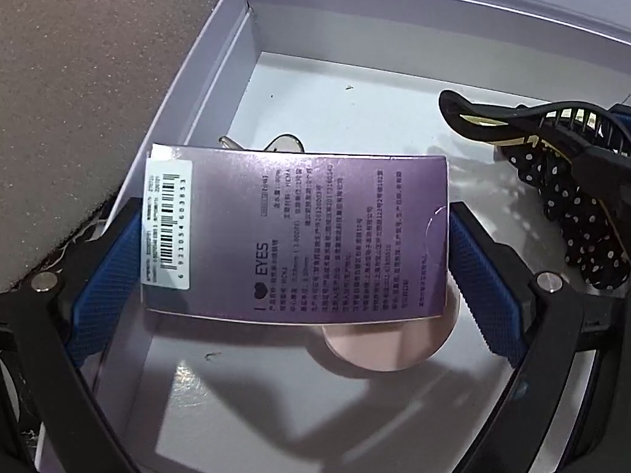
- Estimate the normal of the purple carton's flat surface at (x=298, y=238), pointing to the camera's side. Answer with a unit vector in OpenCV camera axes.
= [0.10, -0.06, -0.99]
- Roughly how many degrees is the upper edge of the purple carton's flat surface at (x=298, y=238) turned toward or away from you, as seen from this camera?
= Away from me by 3 deg.
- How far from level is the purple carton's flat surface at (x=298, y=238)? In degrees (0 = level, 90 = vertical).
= 12 deg.
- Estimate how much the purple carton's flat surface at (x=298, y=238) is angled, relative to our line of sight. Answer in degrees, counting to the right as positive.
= 3
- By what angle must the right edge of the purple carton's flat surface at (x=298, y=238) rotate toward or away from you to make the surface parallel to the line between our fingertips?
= Turn it toward me by 2 deg.
